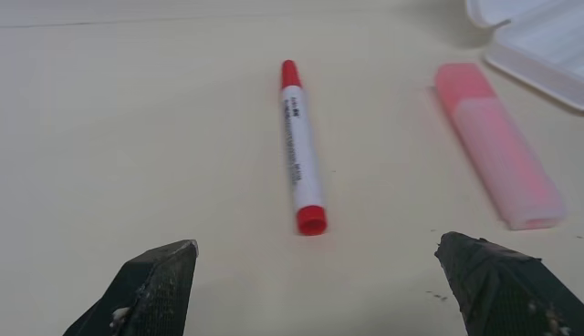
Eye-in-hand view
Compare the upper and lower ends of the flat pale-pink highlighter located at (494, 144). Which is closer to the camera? lower
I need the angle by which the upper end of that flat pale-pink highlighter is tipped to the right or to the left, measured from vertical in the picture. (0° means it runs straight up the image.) left by 31 degrees
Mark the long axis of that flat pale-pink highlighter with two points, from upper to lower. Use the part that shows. (445, 63) and (545, 229)
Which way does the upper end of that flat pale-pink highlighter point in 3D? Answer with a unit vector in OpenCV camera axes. [-0.16, -0.76, 0.62]
